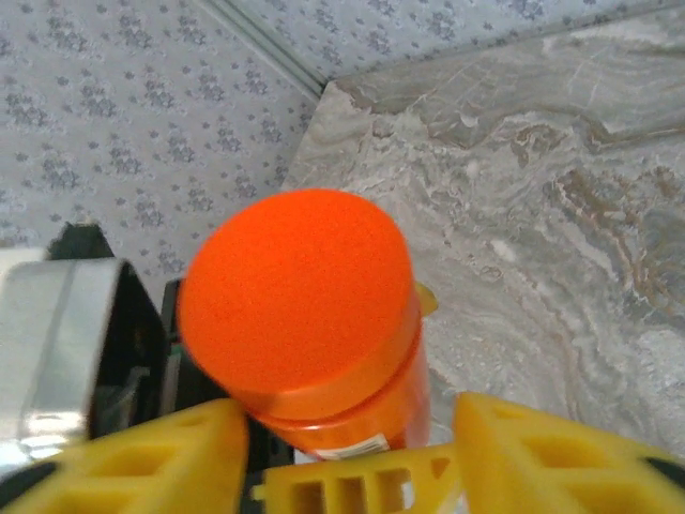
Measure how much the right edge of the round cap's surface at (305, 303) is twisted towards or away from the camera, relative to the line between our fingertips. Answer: towards the camera by 5°
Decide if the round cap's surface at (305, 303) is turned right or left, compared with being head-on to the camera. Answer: left
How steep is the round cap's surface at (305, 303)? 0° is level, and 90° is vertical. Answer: 35°
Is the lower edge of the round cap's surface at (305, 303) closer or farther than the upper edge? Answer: closer
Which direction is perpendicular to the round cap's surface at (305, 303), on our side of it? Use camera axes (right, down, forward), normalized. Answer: (-0.11, -0.58, -0.81)
